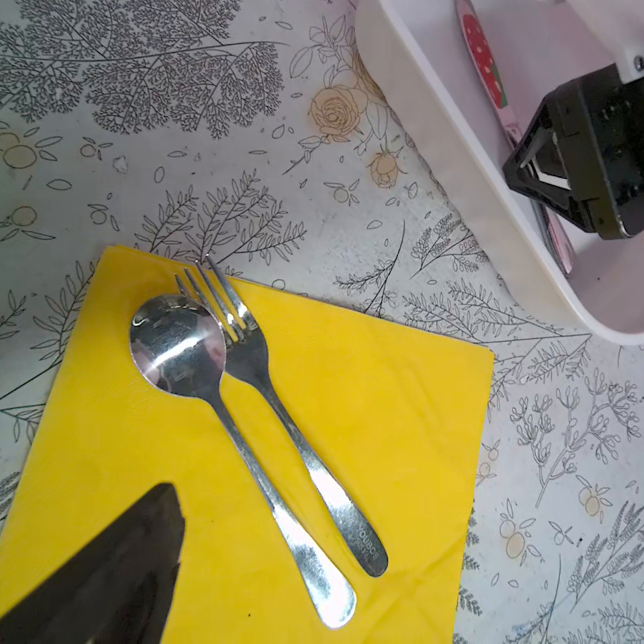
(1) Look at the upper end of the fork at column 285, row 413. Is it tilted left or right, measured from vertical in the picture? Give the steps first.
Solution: Ends: upper column 199, row 263; lower column 379, row 576
Result: left
